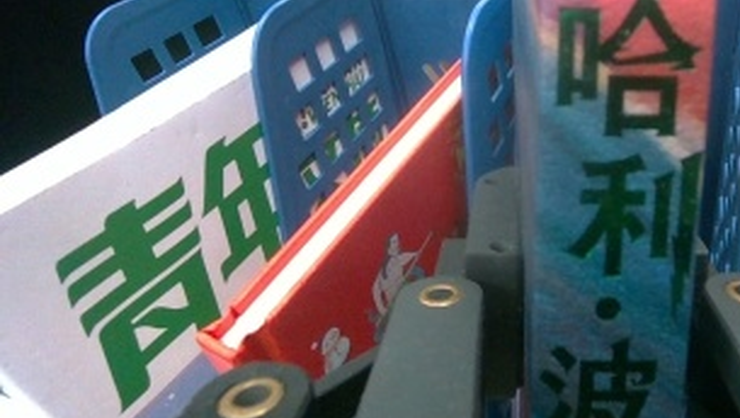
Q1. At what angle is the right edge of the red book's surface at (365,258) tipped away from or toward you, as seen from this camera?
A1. Away by 56°

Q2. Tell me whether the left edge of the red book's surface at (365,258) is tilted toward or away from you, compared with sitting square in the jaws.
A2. Toward

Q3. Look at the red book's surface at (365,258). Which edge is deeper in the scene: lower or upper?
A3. Lower

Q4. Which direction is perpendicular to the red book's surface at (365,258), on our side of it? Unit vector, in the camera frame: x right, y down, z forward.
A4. (0.81, 0.17, -0.56)

